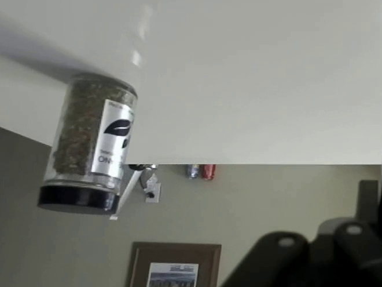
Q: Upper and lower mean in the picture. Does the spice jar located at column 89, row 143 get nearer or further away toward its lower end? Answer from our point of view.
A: nearer
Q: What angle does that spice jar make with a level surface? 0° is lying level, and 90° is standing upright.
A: 87 degrees
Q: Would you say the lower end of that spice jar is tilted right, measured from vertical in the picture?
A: no
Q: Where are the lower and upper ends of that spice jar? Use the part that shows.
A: column 78, row 213 and column 100, row 75
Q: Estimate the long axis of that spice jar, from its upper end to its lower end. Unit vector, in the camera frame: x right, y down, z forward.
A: (-0.10, 0.97, -0.24)
